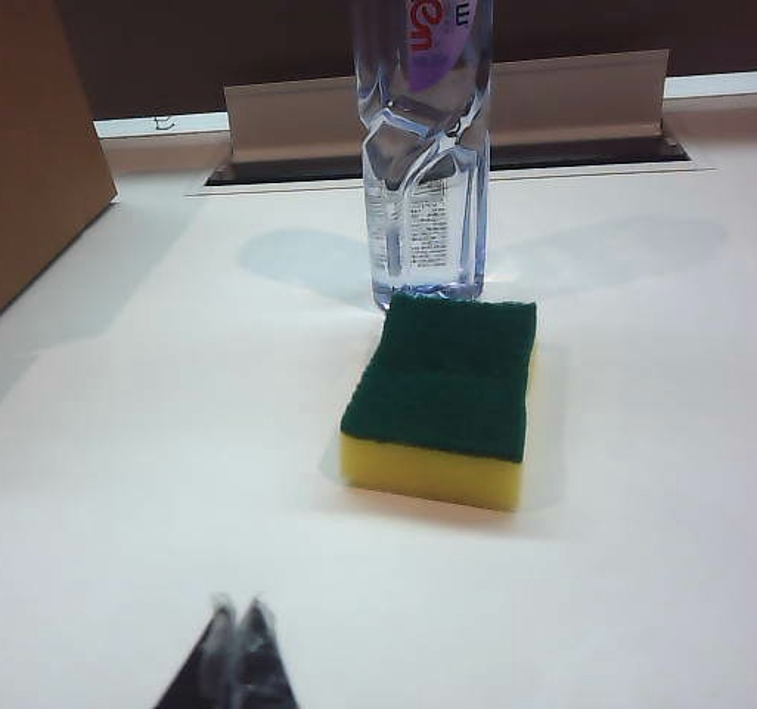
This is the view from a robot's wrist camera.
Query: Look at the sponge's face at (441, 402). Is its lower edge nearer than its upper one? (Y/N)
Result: Y
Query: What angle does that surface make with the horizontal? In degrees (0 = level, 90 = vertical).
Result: 1 degree.
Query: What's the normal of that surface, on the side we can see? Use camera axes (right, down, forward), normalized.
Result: [-0.04, -0.80, -0.61]
